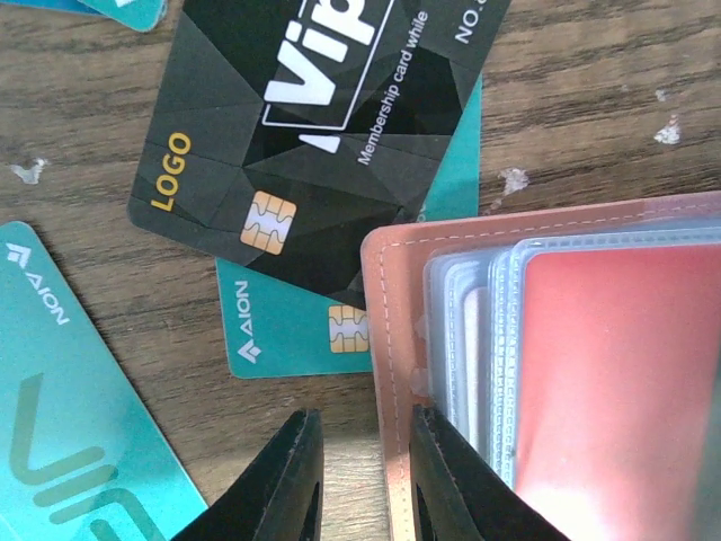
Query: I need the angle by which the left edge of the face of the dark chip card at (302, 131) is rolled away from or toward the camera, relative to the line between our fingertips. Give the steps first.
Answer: Normal (right, down, forward): [0.05, 0.25, -0.97]
Line between the fingertips: [1.00, -0.01, -0.02]
Result: 3 degrees toward the camera
